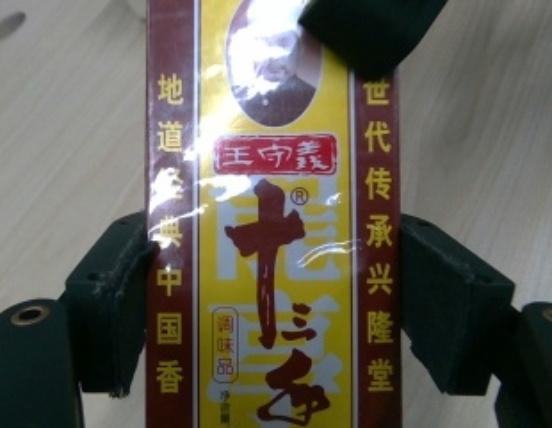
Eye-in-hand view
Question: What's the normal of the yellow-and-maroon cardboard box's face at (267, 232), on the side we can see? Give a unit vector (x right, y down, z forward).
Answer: x=0.08, y=-0.08, z=-0.99

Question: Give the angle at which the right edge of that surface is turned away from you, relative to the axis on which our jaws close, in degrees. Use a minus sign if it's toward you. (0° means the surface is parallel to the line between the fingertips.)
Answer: -1

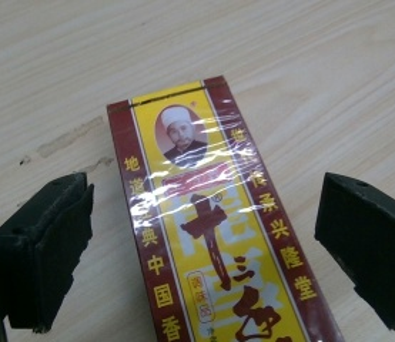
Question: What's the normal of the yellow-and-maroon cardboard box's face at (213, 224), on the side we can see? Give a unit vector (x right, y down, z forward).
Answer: x=-0.01, y=-0.39, z=-0.92

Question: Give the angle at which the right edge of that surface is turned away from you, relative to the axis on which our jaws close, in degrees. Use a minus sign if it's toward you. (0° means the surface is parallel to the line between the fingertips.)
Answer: -4

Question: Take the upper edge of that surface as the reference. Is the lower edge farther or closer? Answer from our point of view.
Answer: Closer.

